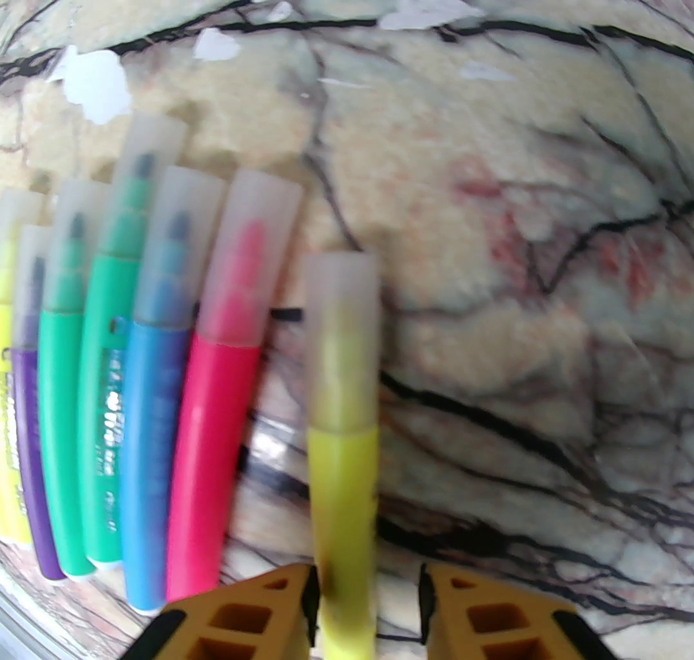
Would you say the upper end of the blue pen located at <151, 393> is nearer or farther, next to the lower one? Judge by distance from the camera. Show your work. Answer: Ends: upper <198, 171>; lower <148, 614>
Axis, lower to upper (right, down, forward): [0.24, -0.97, -0.09]
Result: nearer
